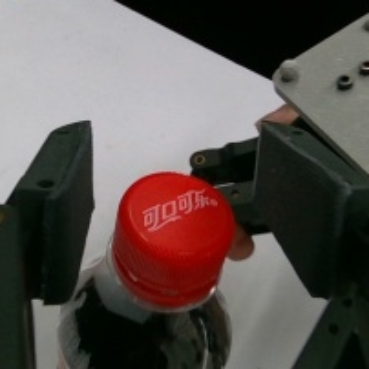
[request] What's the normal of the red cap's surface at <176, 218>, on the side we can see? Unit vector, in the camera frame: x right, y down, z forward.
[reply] [0.19, -0.64, -0.75]
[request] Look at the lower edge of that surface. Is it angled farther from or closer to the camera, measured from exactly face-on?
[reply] Closer to the camera.
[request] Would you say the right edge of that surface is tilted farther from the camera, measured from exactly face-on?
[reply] Yep.
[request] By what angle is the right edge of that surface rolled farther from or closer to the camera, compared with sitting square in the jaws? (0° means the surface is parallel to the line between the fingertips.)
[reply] 7° farther from the camera.
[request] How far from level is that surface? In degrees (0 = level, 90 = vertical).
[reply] 5°.
